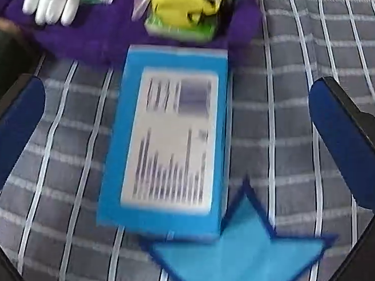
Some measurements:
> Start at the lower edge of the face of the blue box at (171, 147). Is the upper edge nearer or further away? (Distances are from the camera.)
further away
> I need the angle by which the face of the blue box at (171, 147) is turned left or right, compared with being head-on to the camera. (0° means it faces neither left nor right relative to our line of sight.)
left by 4°
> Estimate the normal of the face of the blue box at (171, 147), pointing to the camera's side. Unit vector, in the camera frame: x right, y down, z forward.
(-0.02, -0.25, -0.97)
